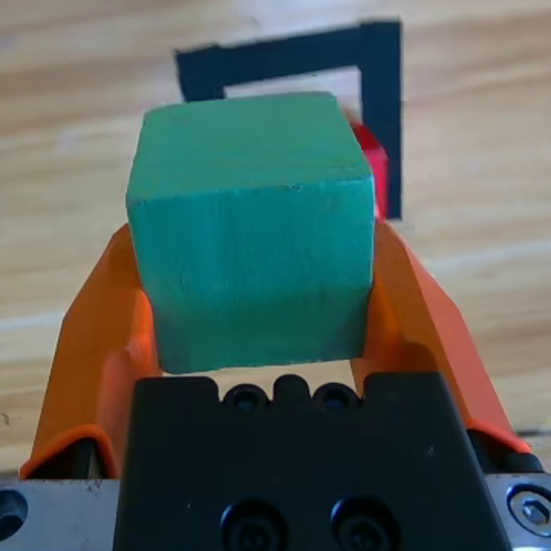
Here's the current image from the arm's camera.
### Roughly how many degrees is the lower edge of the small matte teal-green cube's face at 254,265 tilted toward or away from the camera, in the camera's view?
34 degrees away from the camera.

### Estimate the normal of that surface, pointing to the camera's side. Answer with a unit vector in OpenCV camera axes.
(0.10, 0.57, -0.82)

